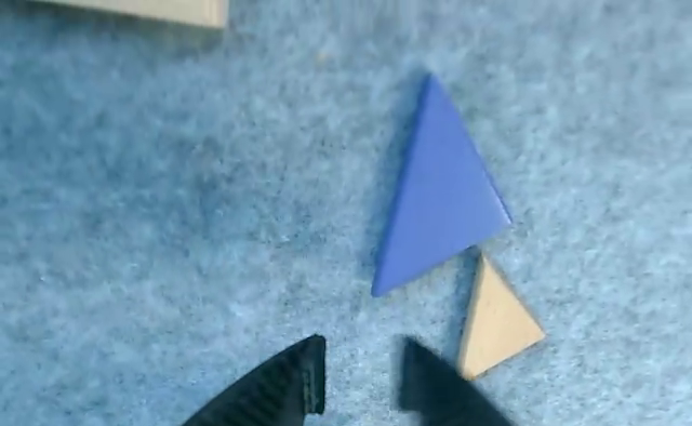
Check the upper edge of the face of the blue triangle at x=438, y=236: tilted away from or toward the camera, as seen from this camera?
Toward

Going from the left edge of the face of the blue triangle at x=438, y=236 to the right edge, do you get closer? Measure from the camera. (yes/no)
No

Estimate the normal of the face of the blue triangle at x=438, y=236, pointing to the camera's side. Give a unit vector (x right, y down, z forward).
x=0.14, y=0.38, z=-0.91

